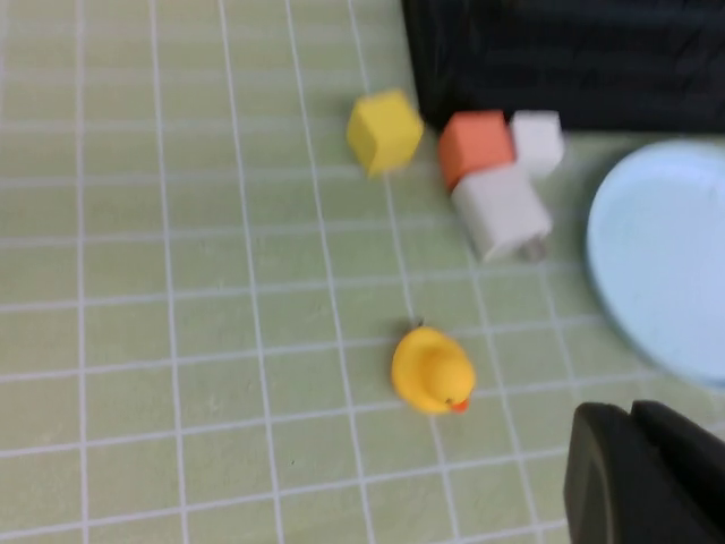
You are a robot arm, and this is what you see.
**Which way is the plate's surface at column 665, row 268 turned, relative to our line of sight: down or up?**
Up.

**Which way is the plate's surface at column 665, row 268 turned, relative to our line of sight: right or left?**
Right.

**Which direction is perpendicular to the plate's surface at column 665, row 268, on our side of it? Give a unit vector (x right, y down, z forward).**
(0.20, -0.41, -0.89)

